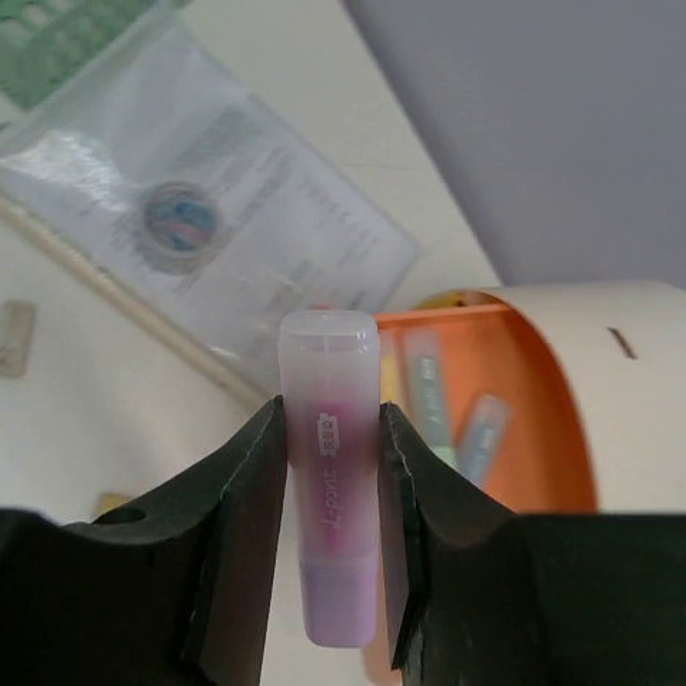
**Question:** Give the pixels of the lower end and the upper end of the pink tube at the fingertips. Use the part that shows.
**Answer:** (340, 647) and (331, 311)

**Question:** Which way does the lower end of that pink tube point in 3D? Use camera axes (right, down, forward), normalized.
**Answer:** [0.02, 0.93, 0.36]

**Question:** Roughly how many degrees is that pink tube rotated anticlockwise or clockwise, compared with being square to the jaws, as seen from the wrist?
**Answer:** anticlockwise by 1°

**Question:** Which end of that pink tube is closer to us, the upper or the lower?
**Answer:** upper

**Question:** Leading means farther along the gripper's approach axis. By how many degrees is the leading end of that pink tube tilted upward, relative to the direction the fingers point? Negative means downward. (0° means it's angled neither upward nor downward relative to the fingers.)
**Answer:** 61

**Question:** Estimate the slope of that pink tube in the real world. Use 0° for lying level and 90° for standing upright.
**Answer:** 29°

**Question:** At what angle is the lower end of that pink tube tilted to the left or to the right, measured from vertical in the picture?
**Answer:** right by 1°

